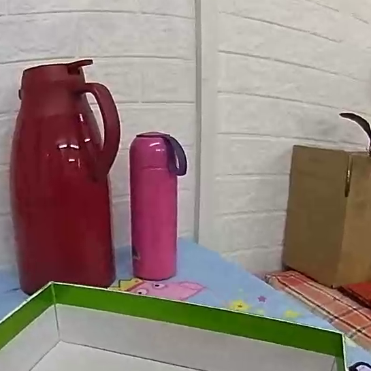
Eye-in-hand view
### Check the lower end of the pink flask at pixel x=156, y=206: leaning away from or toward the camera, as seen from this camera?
Away.

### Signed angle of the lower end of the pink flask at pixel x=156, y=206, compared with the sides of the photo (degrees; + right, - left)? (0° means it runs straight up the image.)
-3

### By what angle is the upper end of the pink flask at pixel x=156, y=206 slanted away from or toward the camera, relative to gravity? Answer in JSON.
{"direction": "toward", "degrees": 1}

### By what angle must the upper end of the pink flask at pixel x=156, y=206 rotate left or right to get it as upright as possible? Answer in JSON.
{"turn": "left", "degrees": 3}

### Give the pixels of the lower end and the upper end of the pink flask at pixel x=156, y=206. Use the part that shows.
x=152, y=280 and x=159, y=132

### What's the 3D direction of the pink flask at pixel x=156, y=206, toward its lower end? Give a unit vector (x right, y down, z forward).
x=-0.08, y=0.97, z=0.21

